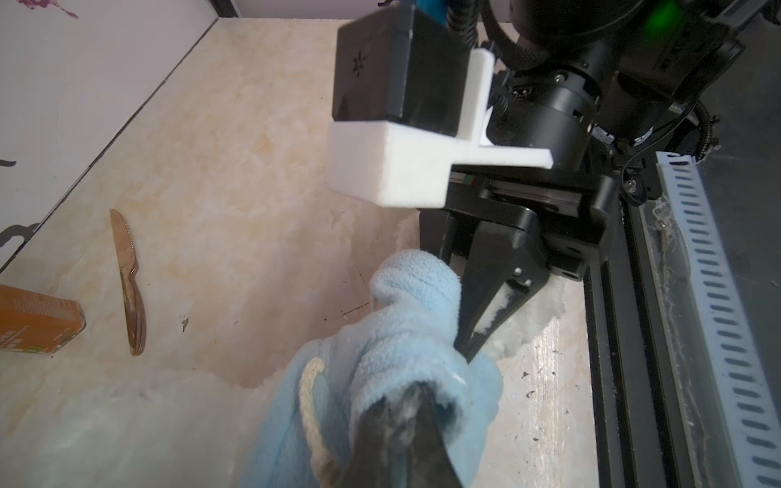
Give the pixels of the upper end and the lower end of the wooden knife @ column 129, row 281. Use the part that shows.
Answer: column 117, row 208 and column 141, row 354
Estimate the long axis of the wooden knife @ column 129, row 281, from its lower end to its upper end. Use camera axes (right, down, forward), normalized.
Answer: [-0.56, -0.72, 0.42]
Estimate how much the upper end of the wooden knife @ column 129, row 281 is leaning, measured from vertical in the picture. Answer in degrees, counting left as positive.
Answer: 9
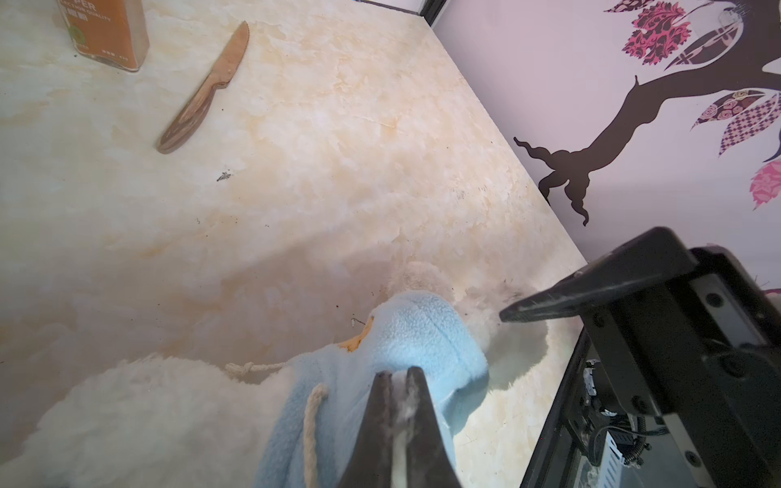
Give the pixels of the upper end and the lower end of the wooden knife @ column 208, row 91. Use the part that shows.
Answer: column 251, row 27 and column 164, row 154
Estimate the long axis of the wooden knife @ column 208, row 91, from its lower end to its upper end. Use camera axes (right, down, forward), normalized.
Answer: [0.08, -0.87, 0.49]
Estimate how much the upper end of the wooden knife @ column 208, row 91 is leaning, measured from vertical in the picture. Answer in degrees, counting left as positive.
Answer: -34
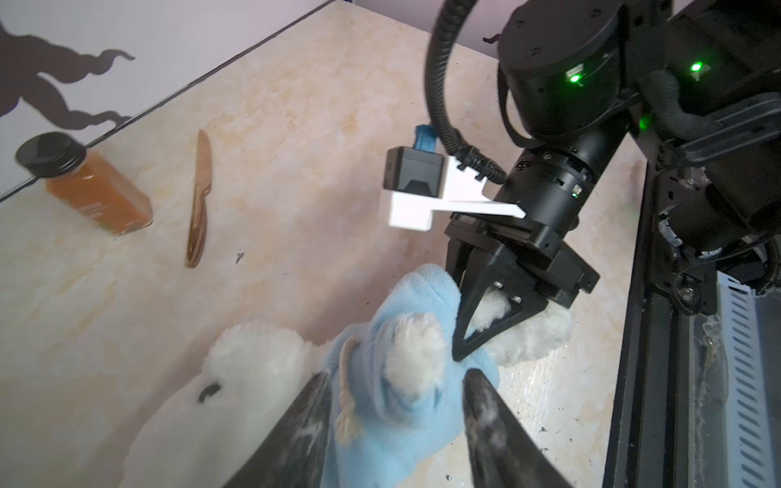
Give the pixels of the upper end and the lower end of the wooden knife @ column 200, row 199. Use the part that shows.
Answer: column 206, row 131 and column 194, row 267
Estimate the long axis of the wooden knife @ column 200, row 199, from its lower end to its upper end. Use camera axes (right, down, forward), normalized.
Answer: [-0.27, -0.85, 0.46]
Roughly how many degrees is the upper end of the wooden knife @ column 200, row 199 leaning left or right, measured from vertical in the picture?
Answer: 5° right.
